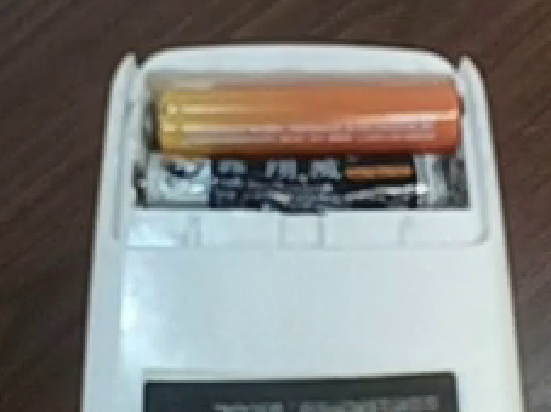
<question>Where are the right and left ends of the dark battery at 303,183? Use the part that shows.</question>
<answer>462,181 and 144,182</answer>
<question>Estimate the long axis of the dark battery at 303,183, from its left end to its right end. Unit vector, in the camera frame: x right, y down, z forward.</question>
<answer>(1.00, 0.00, 0.01)</answer>
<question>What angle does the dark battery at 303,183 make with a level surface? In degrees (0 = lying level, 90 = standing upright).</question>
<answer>18°</answer>
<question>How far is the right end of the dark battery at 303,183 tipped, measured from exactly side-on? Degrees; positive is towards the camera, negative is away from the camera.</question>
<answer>-3</answer>
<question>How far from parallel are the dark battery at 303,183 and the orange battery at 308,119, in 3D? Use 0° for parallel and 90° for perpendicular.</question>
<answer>1°</answer>
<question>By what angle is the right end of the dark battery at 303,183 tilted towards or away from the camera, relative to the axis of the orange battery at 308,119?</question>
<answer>Away by 1°</answer>
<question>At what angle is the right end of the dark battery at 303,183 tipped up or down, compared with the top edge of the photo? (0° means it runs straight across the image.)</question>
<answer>0°</answer>
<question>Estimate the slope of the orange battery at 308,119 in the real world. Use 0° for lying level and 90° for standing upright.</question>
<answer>18°</answer>
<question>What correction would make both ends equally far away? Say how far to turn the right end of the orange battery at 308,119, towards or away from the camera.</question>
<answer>Turn it towards the camera by 3°</answer>
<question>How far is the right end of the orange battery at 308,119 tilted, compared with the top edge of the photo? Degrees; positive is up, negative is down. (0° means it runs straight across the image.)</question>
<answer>0</answer>
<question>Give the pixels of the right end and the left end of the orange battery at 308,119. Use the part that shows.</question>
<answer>460,118 and 156,120</answer>
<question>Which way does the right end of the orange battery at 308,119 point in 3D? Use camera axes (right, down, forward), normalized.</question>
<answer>(1.00, -0.01, 0.00)</answer>
